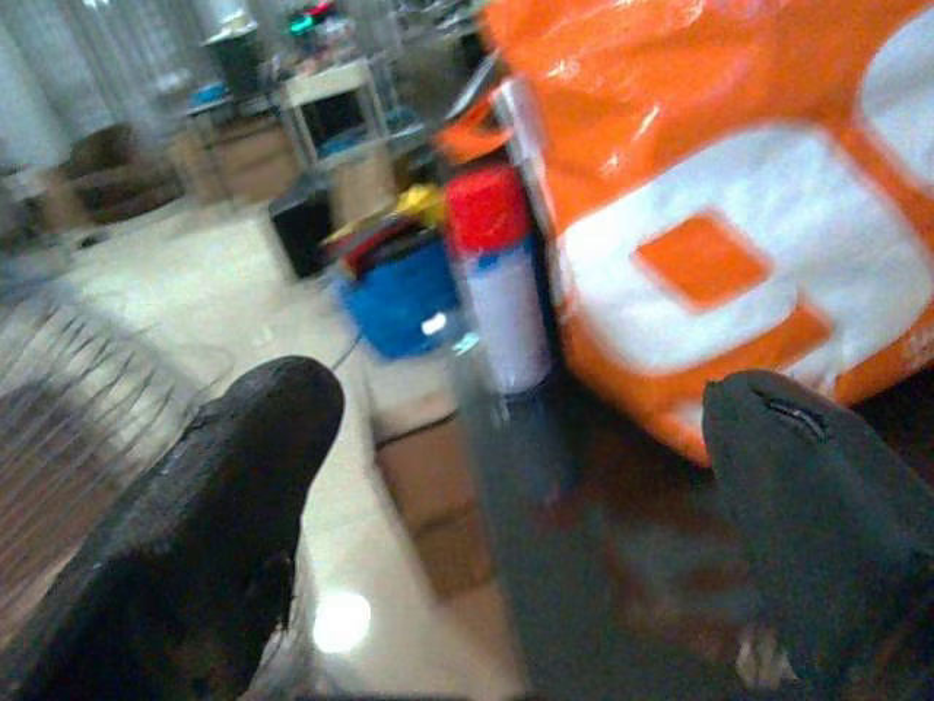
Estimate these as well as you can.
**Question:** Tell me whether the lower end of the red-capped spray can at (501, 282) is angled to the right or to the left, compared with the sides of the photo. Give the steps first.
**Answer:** Ends: lower (524, 392); upper (477, 170)
Result: right

